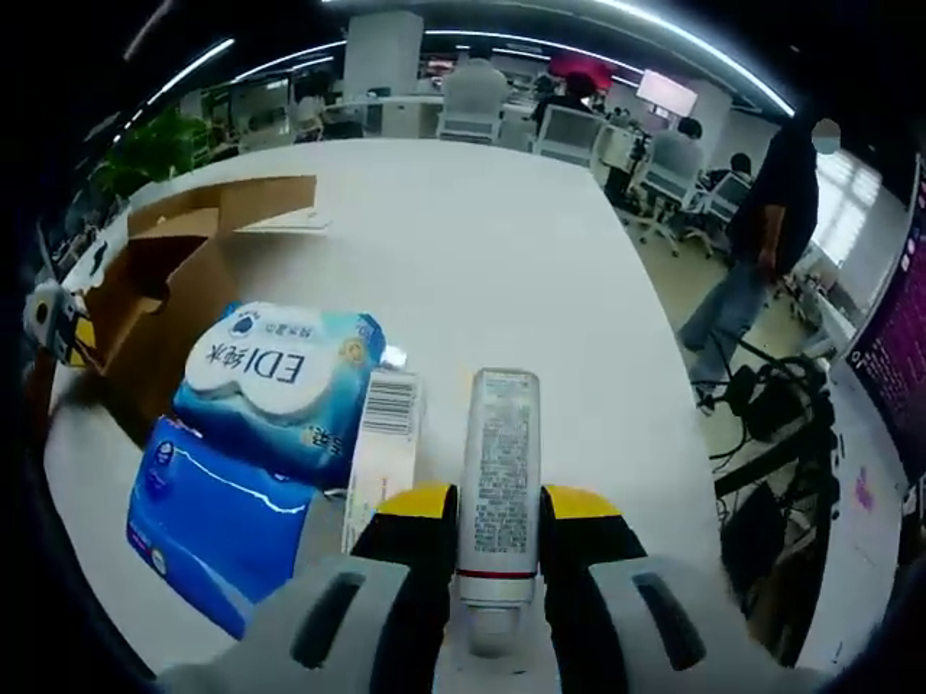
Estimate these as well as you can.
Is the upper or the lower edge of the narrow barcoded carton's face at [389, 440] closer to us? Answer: the lower edge
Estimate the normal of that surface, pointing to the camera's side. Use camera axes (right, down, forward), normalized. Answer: (0.11, -0.64, -0.76)
